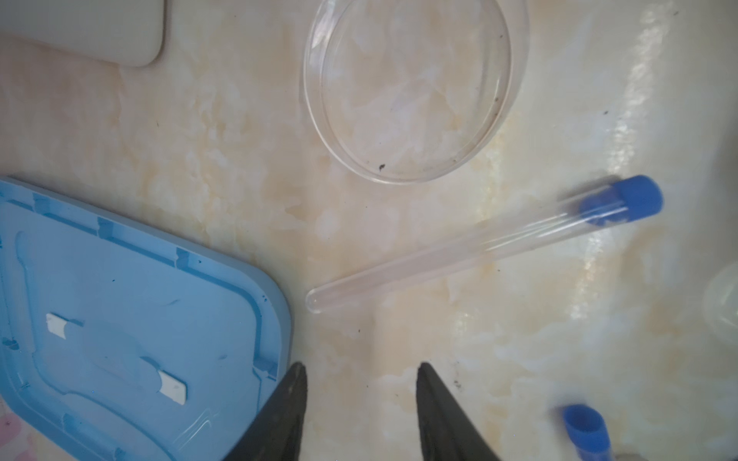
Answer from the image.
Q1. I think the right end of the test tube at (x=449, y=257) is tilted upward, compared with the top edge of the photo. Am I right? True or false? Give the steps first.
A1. Ends: right (x=659, y=188); left (x=305, y=304)
Result: true

